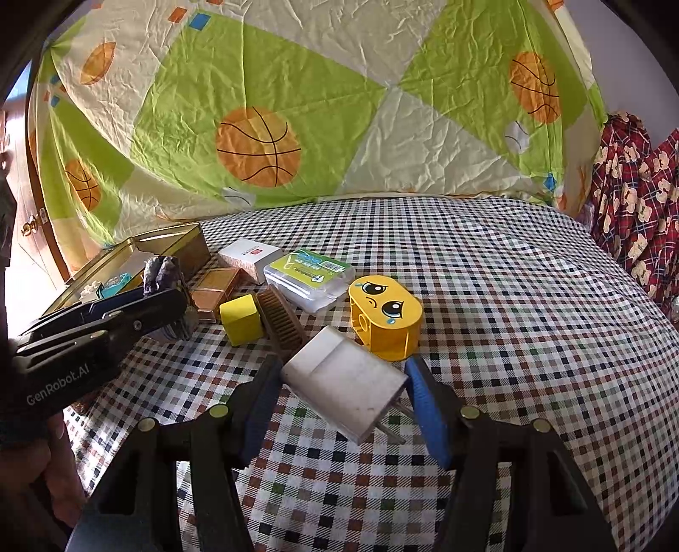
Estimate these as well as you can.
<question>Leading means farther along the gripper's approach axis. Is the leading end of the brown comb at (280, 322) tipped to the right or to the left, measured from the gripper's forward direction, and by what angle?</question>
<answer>28° to the left</answer>
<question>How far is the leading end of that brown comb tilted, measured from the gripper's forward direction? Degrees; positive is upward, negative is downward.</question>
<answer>18</answer>
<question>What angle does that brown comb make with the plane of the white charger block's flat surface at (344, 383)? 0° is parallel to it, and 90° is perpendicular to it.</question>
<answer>11°</answer>
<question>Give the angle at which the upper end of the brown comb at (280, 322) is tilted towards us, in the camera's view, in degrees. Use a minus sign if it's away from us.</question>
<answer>-52</answer>
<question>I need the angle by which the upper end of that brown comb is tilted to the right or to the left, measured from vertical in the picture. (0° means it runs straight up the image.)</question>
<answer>25° to the left</answer>
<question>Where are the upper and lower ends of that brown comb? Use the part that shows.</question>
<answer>(264, 287) and (297, 357)</answer>
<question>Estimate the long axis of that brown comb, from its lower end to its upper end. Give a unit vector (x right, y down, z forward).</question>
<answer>x=-0.44, y=-0.44, z=0.78</answer>
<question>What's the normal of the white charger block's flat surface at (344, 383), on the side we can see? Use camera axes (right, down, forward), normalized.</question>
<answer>x=-0.08, y=-0.71, z=-0.70</answer>
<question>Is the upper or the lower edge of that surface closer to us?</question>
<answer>the lower edge</answer>
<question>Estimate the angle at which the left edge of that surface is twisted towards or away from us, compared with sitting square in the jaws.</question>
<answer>4° away from us</answer>
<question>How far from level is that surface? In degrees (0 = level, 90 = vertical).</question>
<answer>12°</answer>
